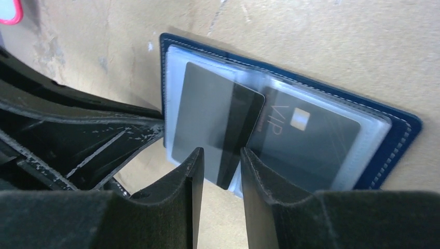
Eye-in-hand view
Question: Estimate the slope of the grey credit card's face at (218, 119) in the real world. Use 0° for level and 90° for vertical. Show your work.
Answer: Normal (right, down, forward): (-0.56, 0.34, -0.75)
Up: (-0.60, 0.35, -0.72)
Result: 3°.

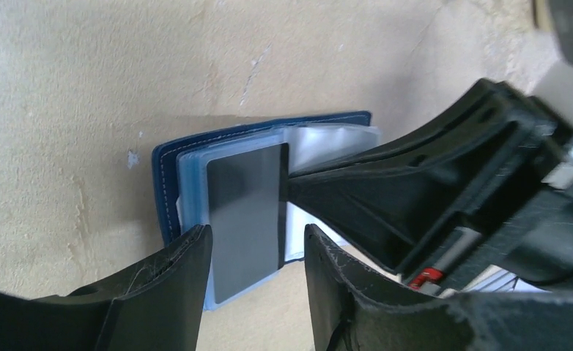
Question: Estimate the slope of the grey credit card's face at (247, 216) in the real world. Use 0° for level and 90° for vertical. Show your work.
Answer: Normal (right, down, forward): (0.71, 0.27, -0.65)
Up: (0.60, 0.30, -0.74)
Result: 8°.

